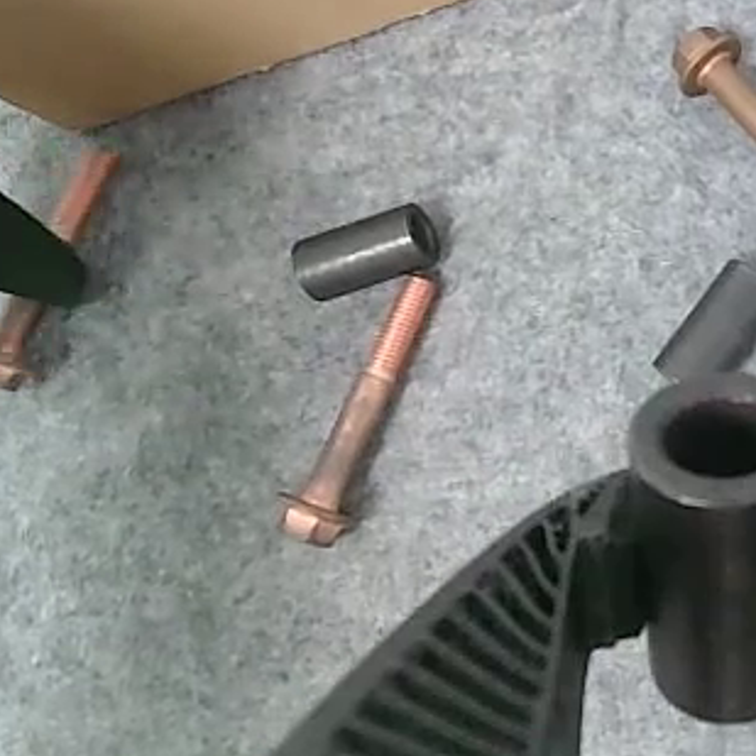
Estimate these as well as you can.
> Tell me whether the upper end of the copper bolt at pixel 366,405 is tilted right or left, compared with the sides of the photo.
right
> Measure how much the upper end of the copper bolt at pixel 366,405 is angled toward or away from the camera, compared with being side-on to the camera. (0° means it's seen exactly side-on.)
3 degrees away
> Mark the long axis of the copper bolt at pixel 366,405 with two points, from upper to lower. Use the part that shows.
427,276 and 302,541
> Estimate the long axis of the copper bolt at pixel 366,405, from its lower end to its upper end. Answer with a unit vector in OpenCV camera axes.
x=0.40, y=-0.91, z=0.07
